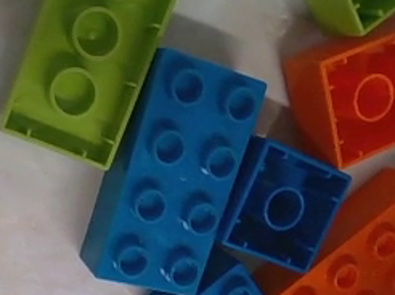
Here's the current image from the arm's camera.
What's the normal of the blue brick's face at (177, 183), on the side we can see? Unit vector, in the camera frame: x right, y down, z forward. [0.39, 0.14, -0.91]
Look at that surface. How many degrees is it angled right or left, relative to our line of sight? 22° right
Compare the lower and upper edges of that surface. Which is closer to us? the upper edge
